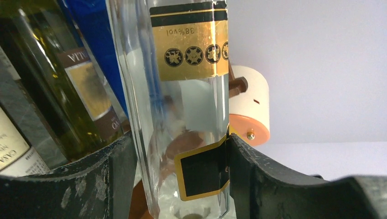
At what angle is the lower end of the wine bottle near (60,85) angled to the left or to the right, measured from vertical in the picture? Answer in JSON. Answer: {"direction": "right", "degrees": 29}
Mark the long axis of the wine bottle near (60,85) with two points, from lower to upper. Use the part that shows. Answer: (95,150) and (12,0)
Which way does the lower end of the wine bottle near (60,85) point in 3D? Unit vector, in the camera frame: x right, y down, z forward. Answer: [0.27, 0.89, 0.37]
